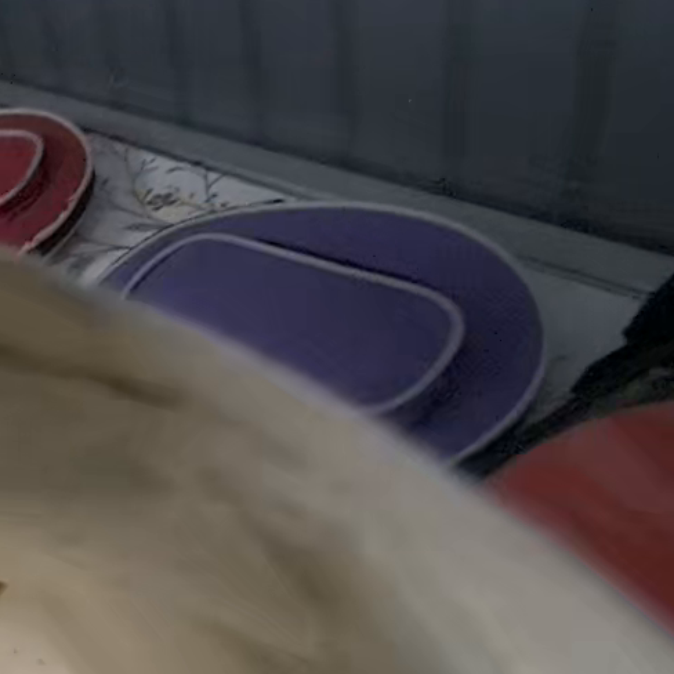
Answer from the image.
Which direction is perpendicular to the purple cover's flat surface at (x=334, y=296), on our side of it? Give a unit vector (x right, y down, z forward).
[-0.05, -0.69, -0.72]
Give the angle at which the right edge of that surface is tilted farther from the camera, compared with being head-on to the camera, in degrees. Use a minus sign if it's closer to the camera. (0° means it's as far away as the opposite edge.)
-5
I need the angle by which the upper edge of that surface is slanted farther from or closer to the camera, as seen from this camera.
46 degrees farther.
